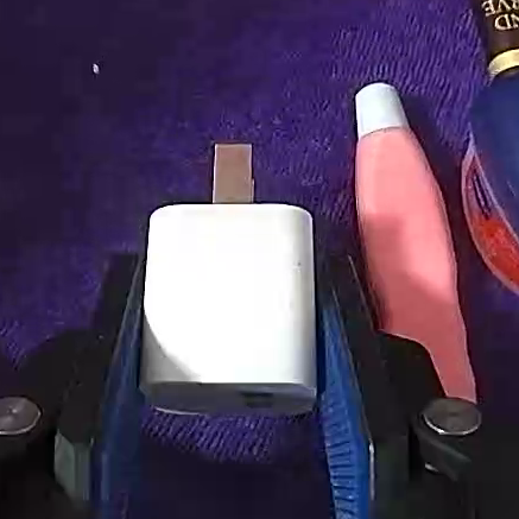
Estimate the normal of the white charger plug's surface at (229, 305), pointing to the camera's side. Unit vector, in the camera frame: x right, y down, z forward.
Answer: x=-0.05, y=-0.26, z=-0.96
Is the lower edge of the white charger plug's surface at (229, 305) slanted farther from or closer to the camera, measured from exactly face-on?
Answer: Closer to the camera.
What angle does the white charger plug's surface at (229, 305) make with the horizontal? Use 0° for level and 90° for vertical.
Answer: 2 deg.
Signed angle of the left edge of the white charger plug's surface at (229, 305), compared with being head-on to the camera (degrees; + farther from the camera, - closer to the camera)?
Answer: 5
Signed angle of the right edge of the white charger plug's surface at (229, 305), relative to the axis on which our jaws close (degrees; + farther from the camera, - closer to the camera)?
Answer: -5
